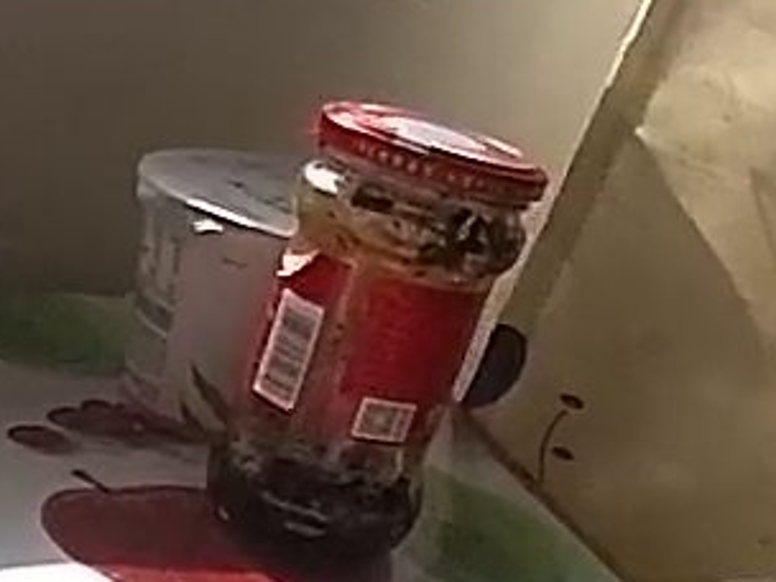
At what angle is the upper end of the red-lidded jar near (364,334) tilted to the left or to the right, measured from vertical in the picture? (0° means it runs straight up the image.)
21 degrees right

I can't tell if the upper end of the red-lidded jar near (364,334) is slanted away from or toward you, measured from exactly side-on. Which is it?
toward

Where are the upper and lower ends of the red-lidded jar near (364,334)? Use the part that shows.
(447,122) and (284,550)

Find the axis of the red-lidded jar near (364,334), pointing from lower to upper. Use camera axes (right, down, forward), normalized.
(0.33, -0.91, -0.24)

